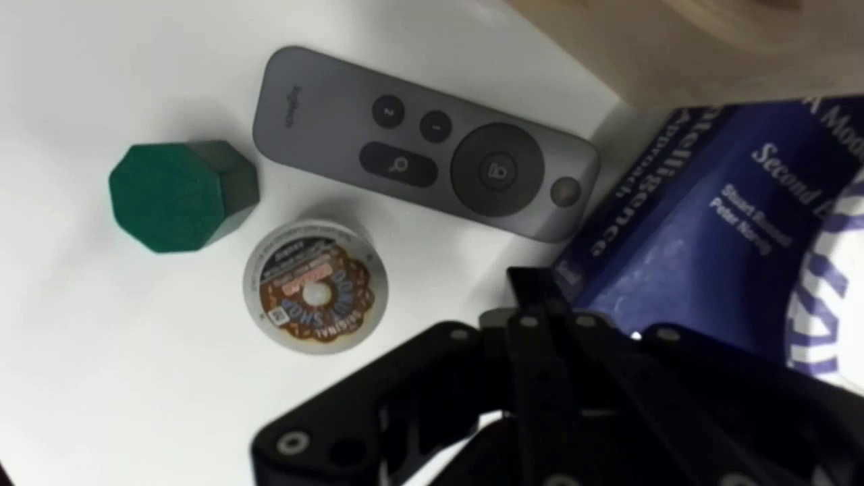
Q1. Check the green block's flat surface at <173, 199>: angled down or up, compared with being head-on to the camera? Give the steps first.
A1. Normal (right, down, forward): x=0.07, y=0.24, z=-0.97
Result: Down.

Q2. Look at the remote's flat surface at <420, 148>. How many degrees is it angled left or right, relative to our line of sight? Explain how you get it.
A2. Normal (right, down, forward): x=0.02, y=0.25, z=-0.97
Result: 0°.

